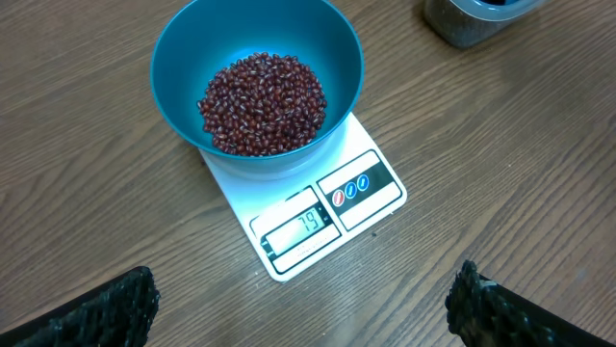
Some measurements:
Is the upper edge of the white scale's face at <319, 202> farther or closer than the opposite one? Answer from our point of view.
Farther.
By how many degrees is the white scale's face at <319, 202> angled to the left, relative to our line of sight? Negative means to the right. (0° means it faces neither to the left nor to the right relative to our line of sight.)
-6
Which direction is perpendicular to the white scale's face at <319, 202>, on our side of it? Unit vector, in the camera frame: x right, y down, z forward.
[0.06, -0.25, -0.96]
